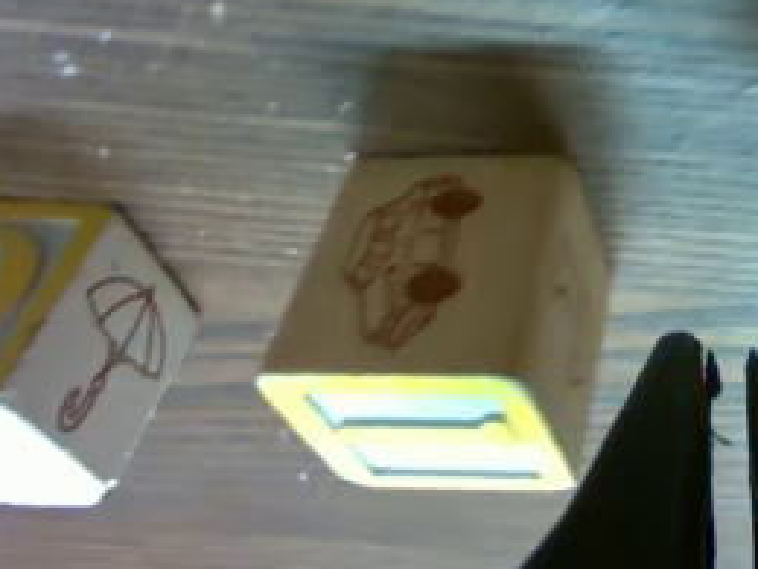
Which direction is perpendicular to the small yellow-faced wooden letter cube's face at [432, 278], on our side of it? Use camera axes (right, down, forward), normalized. (-0.35, -0.49, -0.79)
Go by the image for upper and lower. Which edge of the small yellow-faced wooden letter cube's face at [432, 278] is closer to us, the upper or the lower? The lower edge
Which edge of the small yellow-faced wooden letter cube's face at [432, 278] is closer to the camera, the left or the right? The right edge
